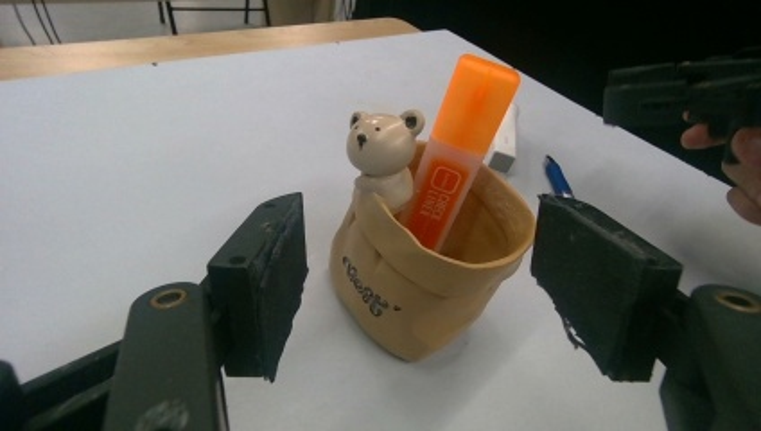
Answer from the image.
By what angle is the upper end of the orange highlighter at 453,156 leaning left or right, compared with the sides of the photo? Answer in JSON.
{"direction": "right", "degrees": 21}

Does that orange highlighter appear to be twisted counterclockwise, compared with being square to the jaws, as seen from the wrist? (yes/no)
no

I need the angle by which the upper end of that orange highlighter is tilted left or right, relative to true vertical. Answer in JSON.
{"direction": "none", "degrees": 0}

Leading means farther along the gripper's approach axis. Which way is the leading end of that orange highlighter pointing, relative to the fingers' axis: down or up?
down

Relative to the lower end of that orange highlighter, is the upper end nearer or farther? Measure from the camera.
nearer

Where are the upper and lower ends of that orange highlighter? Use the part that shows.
490,60 and 419,243

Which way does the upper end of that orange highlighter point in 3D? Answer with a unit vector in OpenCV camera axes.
[0.24, -0.80, -0.55]

